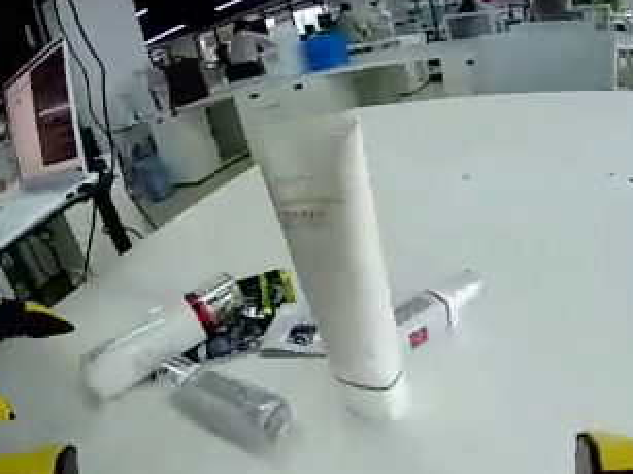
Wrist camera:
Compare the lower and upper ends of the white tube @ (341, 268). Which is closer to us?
Upper
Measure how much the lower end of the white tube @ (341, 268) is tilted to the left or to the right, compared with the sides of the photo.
16 degrees right
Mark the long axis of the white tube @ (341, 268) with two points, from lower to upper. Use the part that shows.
(383, 420) and (298, 116)
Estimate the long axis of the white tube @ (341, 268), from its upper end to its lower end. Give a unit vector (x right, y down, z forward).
(0.27, 0.90, 0.35)
